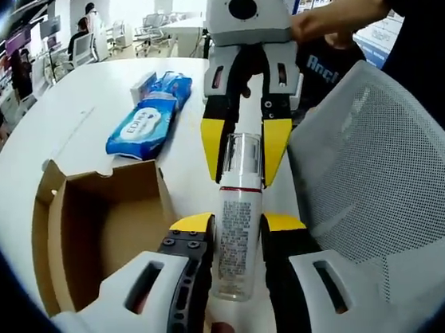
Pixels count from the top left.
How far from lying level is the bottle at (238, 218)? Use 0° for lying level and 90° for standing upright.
20°.
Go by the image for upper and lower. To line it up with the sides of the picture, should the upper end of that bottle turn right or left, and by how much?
Turn it 5° left.
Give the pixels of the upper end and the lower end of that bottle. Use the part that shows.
(245, 133) and (230, 300)
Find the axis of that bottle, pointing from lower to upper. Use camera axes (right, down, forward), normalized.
(0.12, -0.95, 0.29)
